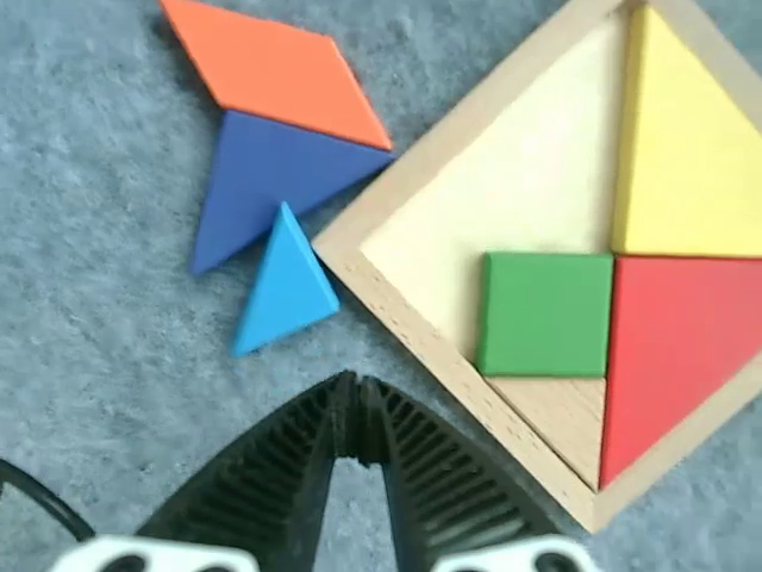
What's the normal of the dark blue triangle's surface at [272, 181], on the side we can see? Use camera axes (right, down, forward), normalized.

[0.02, 0.11, -0.99]

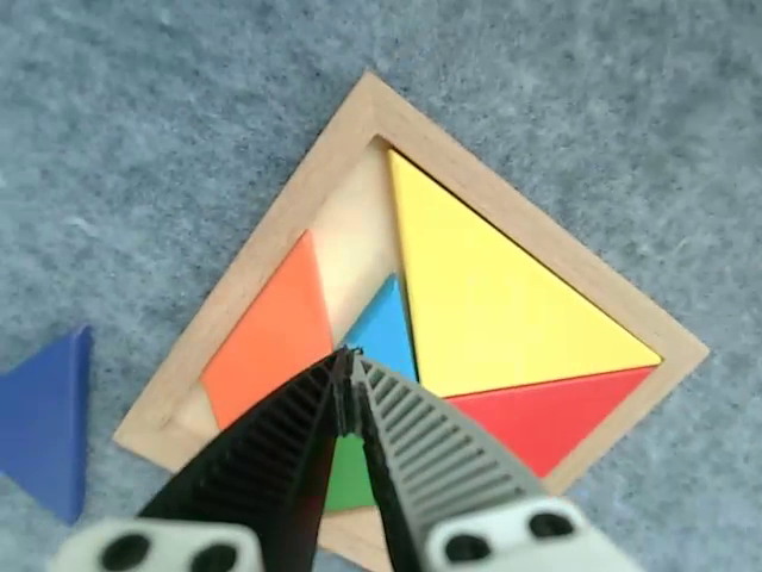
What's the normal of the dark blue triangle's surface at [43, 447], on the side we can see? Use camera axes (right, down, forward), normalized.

[0.08, 0.37, -0.93]

